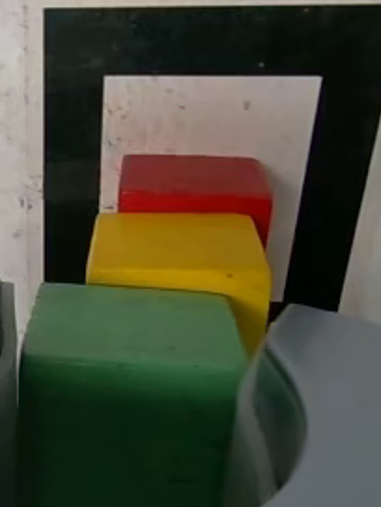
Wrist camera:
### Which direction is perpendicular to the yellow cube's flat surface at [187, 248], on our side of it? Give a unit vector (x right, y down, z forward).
(0.08, -0.94, -0.34)

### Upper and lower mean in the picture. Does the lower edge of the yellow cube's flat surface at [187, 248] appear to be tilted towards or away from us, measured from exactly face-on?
Towards.

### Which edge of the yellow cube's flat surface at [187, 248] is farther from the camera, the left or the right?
Right.

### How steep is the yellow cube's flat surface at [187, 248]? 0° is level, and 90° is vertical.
89 deg.

